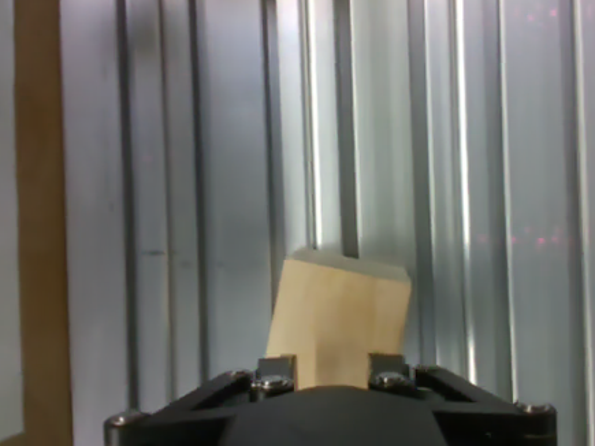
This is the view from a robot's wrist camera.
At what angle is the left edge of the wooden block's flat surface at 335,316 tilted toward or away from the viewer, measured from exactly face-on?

away from the viewer by 4 degrees

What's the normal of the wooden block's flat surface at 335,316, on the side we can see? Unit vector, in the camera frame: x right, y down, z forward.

(-0.13, 0.02, -0.99)

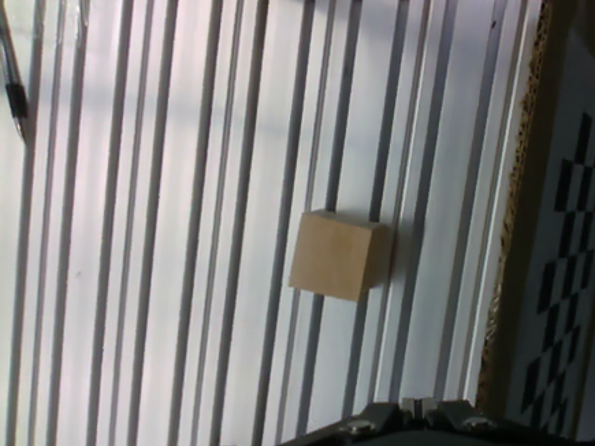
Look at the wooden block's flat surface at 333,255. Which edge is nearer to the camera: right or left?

the right edge

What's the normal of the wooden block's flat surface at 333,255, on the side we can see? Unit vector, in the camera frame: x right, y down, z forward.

(-0.31, 0.05, -0.95)

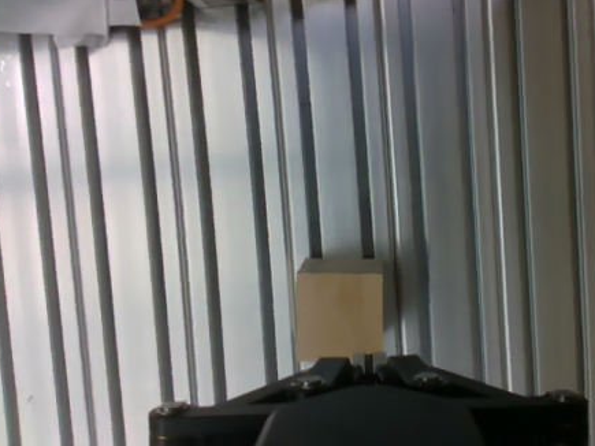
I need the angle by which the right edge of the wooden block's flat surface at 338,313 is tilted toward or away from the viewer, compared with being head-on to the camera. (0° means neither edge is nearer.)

toward the viewer by 2 degrees

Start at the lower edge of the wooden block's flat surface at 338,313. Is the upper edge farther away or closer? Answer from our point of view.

closer

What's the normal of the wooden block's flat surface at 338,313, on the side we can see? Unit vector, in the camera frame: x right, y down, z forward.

(-0.10, 0.08, -0.99)

